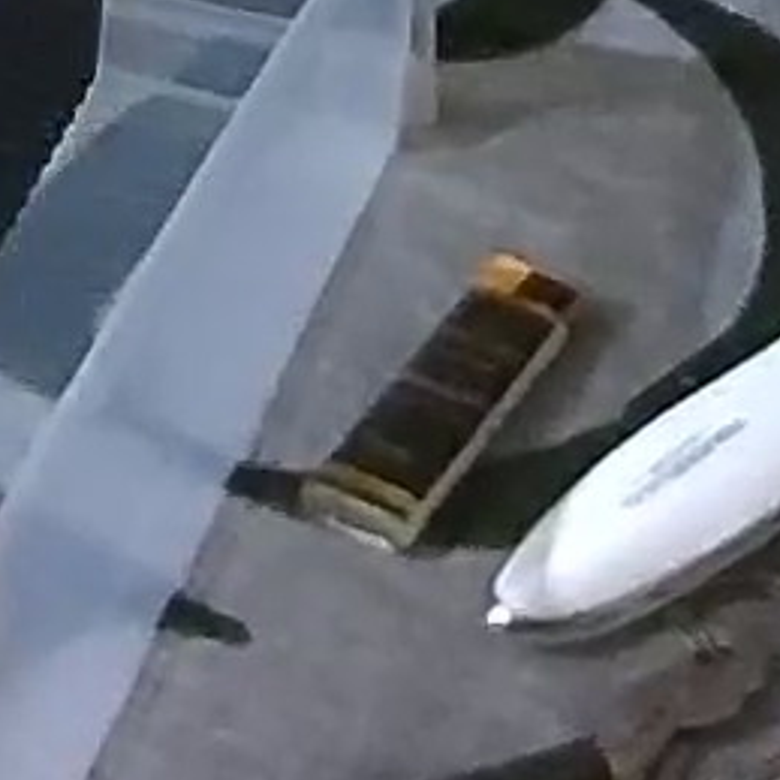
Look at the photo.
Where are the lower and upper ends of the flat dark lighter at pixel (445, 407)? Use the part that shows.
(332, 540) and (557, 271)
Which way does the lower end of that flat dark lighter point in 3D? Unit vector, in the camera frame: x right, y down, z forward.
(-0.54, 0.63, -0.56)
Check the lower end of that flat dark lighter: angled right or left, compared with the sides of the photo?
Left
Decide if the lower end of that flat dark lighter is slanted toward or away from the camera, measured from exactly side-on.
Toward
